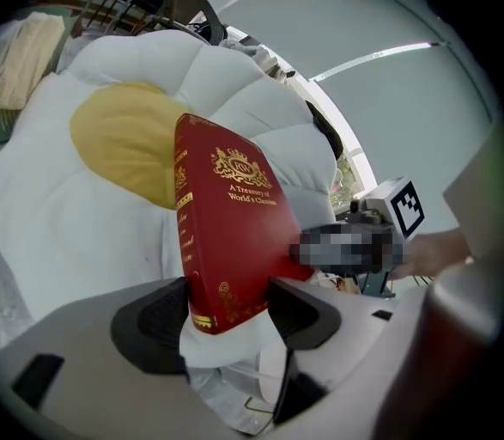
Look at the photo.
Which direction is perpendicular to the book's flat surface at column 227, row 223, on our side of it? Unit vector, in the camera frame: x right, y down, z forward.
x=0.65, y=-0.40, z=-0.64
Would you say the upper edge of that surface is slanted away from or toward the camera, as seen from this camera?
away from the camera
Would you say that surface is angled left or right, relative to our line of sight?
right
